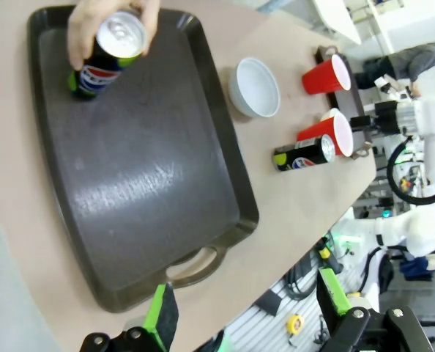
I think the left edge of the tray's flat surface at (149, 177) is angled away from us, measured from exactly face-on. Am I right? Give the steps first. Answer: Normal (right, down, forward): (0.65, -0.13, -0.75)
Result: no
